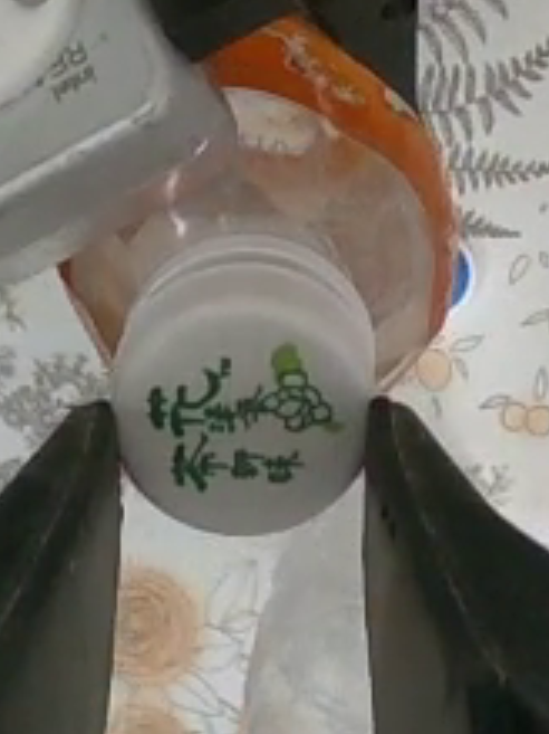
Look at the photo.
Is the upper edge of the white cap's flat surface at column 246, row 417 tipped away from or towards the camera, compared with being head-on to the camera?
Towards.

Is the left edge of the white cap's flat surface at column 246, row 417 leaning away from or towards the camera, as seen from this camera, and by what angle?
1 degree towards.

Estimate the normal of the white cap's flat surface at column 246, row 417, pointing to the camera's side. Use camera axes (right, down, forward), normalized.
[0.03, 0.36, -0.93]

